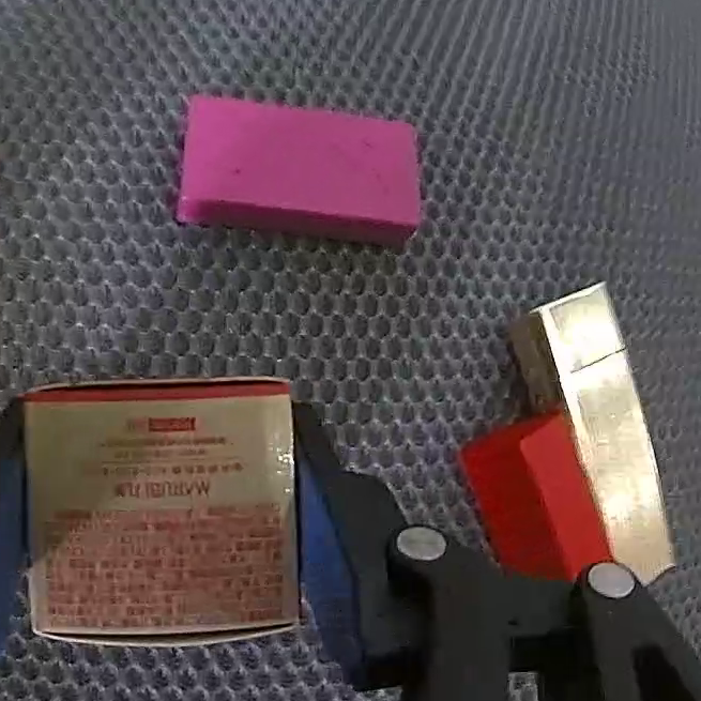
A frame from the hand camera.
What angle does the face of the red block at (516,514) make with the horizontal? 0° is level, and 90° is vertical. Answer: 74°
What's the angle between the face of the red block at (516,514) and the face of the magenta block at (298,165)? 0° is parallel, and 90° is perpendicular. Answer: 76°
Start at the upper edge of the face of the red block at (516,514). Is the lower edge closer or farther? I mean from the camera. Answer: farther
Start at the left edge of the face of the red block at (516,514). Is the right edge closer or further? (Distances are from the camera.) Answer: closer
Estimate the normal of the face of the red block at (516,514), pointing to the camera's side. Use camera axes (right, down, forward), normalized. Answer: x=-0.73, y=0.34, z=-0.59
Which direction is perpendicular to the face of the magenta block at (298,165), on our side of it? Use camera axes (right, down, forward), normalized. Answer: x=0.31, y=-0.21, z=-0.93
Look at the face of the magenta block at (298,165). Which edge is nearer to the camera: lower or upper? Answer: lower
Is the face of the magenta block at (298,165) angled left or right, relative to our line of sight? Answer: right
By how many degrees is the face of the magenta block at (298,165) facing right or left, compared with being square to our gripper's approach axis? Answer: right by 2°
